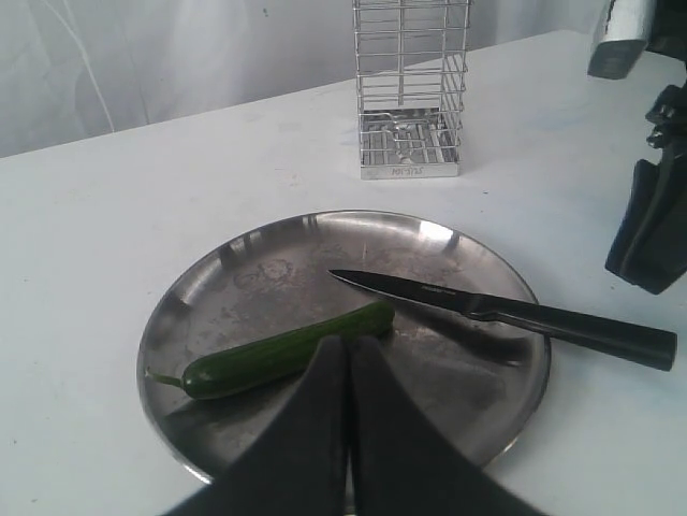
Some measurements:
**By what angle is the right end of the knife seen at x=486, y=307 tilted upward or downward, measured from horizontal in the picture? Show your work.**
Ends: right x=676, y=351; left x=329, y=272
Result: 13 degrees down

